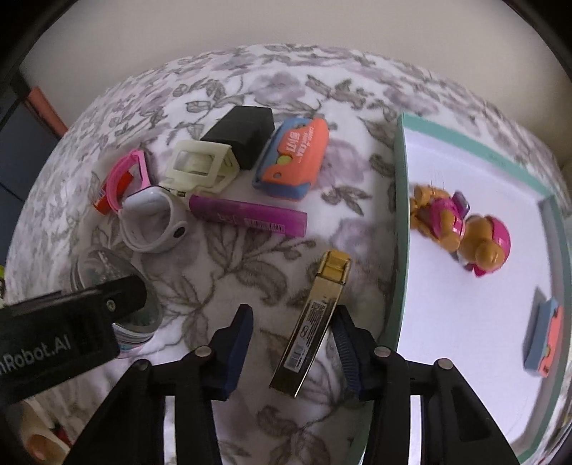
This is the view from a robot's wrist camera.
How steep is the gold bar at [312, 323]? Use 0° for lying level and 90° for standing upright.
3 deg
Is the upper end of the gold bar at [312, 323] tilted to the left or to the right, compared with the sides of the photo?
right
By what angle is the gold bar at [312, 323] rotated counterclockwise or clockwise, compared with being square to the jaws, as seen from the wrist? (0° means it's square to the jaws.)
25 deg CW
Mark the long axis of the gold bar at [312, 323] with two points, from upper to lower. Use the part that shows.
[340, 251] and [281, 393]
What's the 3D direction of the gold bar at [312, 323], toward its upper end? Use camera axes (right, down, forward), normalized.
[0.39, -0.88, 0.28]
